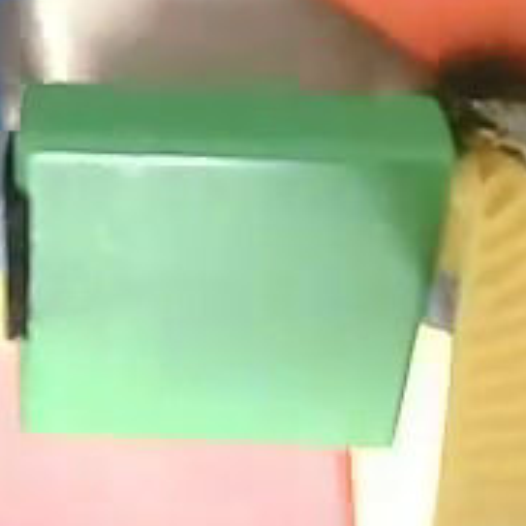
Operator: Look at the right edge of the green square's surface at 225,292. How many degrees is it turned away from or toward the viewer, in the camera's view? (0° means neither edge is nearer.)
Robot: away by 4°
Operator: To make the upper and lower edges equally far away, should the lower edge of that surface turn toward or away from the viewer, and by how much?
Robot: turn it toward the viewer by 42°
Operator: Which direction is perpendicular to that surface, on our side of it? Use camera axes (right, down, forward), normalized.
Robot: [0.07, 0.65, -0.76]
